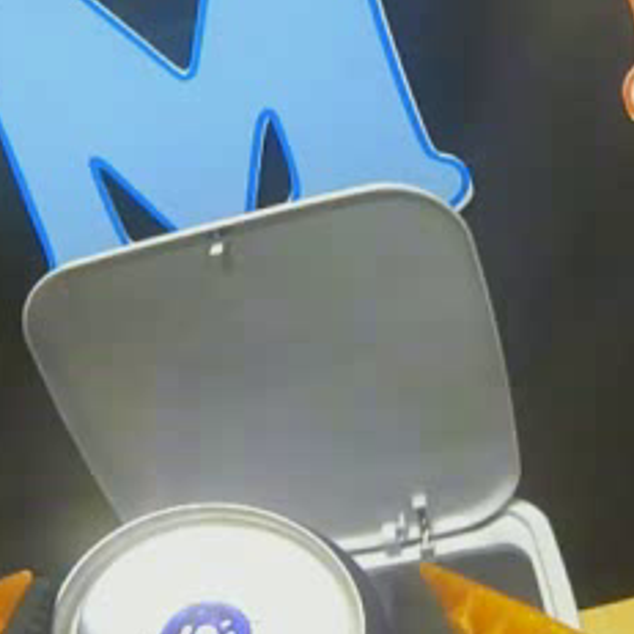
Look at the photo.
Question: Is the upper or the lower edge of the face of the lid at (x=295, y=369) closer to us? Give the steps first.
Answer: Normal (right, down, forward): [0.01, 0.47, -0.88]
Result: Upper.

